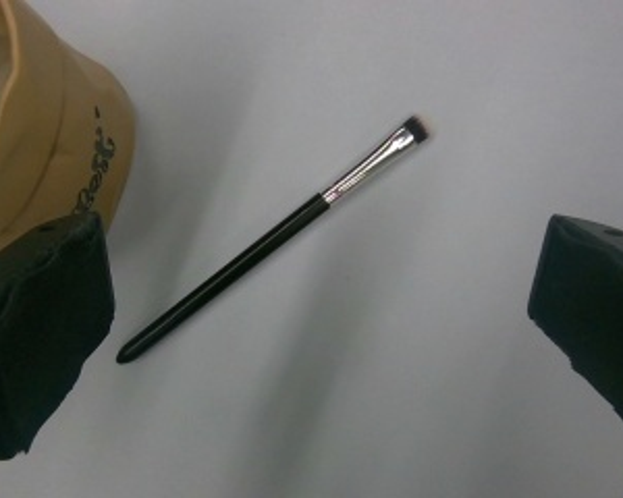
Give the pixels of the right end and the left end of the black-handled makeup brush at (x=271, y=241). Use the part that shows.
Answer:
(x=423, y=124) and (x=117, y=360)
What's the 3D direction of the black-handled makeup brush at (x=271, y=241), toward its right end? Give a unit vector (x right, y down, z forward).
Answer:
[0.79, -0.61, 0.01]
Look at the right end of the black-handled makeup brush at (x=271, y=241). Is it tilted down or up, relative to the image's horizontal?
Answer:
Up
